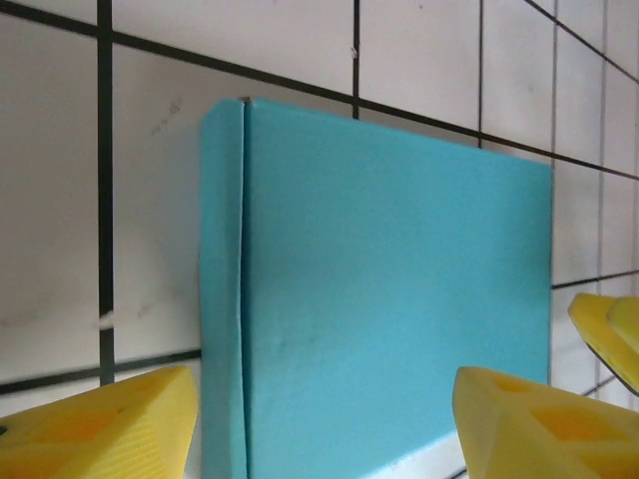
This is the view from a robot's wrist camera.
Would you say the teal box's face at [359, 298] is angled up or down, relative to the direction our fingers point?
up
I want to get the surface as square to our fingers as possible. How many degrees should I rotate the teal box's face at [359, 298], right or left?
turn it left by 40 deg
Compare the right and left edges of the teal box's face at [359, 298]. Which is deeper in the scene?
the right edge
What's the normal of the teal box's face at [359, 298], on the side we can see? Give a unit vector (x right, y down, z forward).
(0.60, 0.02, -0.80)
